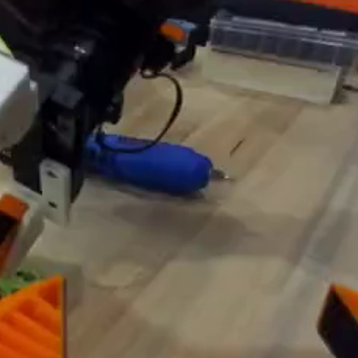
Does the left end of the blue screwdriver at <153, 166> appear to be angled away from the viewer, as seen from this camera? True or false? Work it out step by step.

Ends: left <85, 153>; right <223, 180>
Axis, right to left (right, down, forward): [-0.96, -0.21, 0.18]
Result: True

